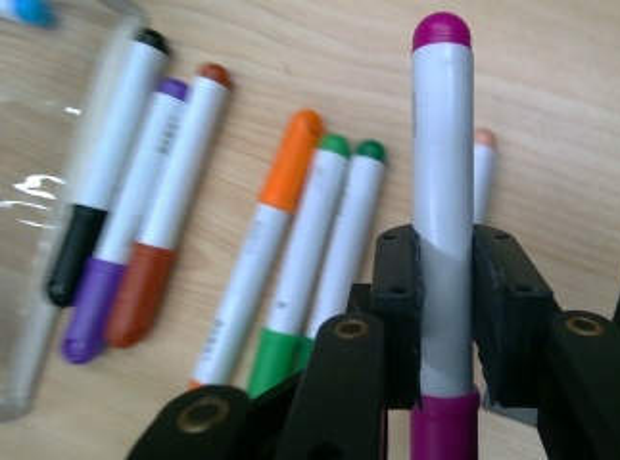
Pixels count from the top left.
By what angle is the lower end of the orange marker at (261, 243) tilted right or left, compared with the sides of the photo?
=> 21 degrees left
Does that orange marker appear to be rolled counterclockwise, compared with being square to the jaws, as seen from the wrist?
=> No
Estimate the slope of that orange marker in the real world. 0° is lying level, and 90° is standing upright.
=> 0 degrees
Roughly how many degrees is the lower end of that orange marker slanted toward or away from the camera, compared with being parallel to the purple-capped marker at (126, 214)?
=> 3 degrees away from the camera
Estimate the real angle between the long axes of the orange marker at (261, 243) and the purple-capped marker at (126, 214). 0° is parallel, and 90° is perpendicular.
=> 4 degrees
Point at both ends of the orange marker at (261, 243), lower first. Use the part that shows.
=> (206, 389) and (312, 111)
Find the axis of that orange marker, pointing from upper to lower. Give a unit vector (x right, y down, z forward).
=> (-0.34, 0.94, -0.02)
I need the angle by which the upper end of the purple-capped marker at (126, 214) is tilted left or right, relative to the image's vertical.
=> 20 degrees right
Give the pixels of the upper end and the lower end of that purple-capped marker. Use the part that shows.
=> (175, 78) and (72, 363)
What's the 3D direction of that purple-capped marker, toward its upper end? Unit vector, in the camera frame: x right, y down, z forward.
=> (0.29, -0.96, 0.06)
